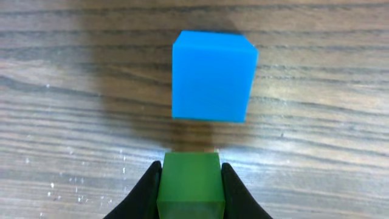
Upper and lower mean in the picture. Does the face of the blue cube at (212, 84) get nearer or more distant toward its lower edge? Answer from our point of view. More distant.
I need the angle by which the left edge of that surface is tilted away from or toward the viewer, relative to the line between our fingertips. Away by 4 degrees.
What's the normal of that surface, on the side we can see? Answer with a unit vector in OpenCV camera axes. x=-0.08, y=0.41, z=-0.91
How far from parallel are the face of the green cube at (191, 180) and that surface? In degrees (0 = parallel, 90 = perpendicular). 78 degrees.
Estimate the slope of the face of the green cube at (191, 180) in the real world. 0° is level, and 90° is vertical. 82 degrees.
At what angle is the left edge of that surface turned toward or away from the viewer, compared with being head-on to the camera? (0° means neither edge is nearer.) Away by 1 degree.
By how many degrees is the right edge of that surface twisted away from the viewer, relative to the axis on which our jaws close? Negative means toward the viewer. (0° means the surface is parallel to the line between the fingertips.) -1
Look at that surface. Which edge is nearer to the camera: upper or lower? Lower.
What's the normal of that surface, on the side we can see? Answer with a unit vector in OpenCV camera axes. x=0.00, y=-0.81, z=-0.59
